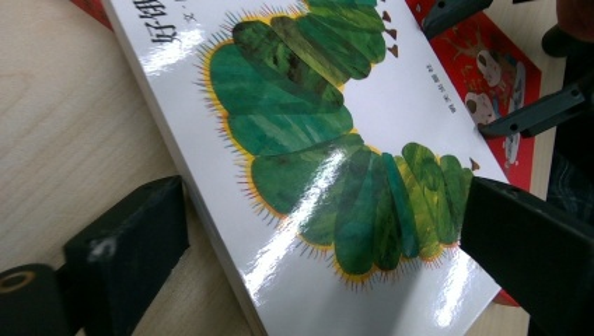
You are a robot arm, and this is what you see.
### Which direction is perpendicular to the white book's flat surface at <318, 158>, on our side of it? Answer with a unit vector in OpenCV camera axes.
x=0.42, y=-0.28, z=-0.86

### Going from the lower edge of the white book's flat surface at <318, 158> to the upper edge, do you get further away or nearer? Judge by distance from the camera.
further away

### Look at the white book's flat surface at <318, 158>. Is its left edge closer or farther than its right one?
closer

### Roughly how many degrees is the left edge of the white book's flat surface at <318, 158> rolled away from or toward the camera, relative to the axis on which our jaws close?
toward by 25 degrees

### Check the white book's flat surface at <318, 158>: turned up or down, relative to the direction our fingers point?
up

